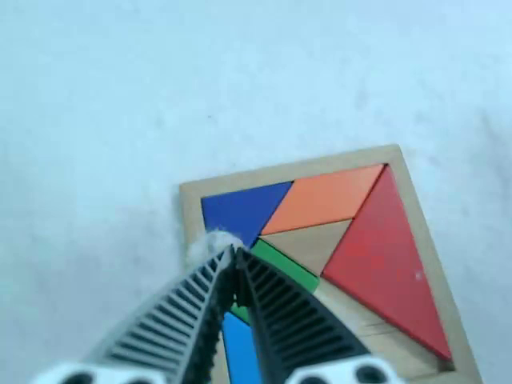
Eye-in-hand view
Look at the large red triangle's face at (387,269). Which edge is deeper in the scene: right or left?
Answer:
right
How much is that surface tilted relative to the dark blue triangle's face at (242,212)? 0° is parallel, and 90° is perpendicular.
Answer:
3 degrees
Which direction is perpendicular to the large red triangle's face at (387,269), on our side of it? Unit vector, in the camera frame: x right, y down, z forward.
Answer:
x=0.07, y=-0.24, z=-0.97
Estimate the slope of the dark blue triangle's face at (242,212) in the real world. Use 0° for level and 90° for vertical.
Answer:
3 degrees
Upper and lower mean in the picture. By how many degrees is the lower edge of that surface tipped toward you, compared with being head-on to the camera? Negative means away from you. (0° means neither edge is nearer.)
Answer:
11
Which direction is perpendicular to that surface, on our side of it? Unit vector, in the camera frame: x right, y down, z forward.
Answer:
x=0.02, y=-0.25, z=-0.97
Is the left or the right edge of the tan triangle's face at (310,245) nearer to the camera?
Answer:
left
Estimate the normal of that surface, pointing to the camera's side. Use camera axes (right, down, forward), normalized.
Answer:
x=0.09, y=-0.16, z=-0.98
